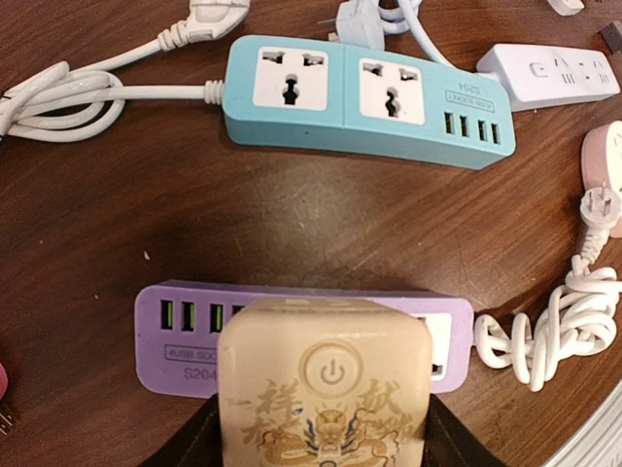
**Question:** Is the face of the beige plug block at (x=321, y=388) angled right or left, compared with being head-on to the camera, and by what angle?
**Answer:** right by 7 deg

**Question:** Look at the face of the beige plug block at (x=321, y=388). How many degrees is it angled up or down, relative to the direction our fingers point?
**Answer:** up by 28 deg

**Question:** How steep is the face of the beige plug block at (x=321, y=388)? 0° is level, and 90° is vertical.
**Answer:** 4 deg

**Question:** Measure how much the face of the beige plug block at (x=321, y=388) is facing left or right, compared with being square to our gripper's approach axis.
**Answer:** right by 8 deg

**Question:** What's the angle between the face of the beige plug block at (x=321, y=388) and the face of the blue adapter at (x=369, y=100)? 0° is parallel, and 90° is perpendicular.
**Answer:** 4 deg

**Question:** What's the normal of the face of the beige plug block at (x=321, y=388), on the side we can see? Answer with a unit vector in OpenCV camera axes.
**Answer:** x=0.08, y=-0.10, z=-0.99

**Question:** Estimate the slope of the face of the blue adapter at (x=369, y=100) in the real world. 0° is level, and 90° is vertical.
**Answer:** 0 deg

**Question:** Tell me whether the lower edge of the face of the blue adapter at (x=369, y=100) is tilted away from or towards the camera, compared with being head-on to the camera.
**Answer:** towards

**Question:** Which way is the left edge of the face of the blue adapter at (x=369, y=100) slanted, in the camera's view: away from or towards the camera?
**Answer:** towards

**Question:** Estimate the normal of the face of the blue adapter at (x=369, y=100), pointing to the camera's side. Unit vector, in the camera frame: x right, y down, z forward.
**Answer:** x=0.14, y=-0.07, z=-0.99

